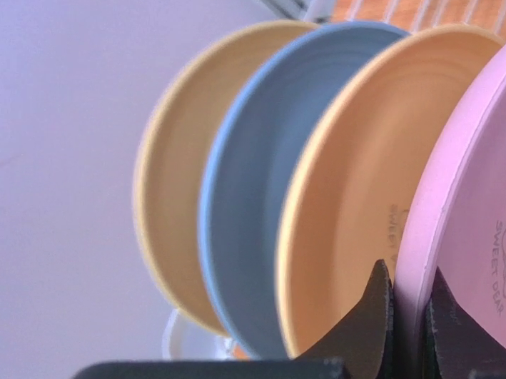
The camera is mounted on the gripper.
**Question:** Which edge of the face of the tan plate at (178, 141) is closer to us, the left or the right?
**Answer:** the left edge

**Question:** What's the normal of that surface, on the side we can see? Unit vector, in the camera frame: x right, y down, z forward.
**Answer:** [0.54, 0.08, -0.84]

